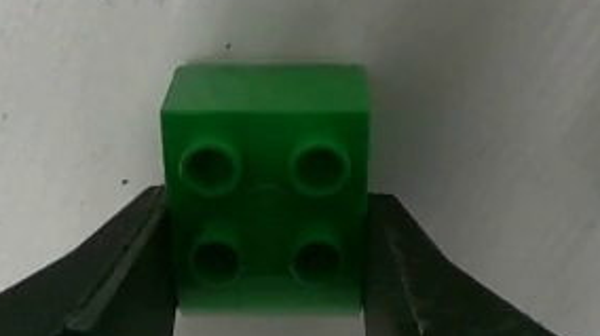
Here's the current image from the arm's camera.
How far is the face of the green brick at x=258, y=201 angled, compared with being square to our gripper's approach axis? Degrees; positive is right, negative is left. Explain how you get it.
Normal (right, down, forward): x=0.00, y=0.45, z=-0.89
Fingers: x=0.01, y=-0.81, z=0.59
Result: 1
